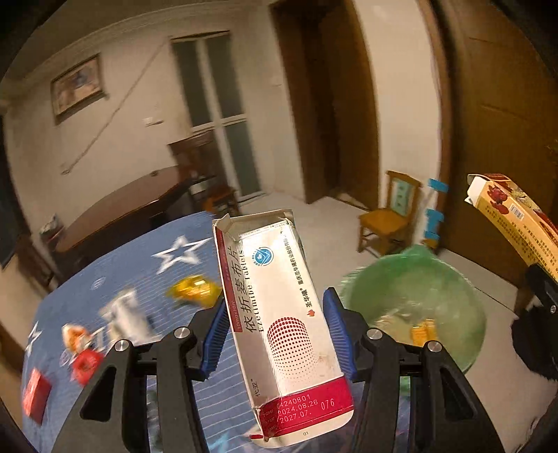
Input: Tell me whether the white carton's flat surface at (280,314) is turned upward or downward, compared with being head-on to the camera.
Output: up
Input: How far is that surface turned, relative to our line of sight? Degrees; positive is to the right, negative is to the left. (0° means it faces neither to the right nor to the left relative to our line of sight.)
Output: -4
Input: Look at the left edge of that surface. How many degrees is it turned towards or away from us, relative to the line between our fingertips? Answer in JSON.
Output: {"direction": "away", "degrees": 5}
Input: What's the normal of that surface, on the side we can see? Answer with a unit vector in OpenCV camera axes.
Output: x=-0.07, y=-0.61, z=-0.79
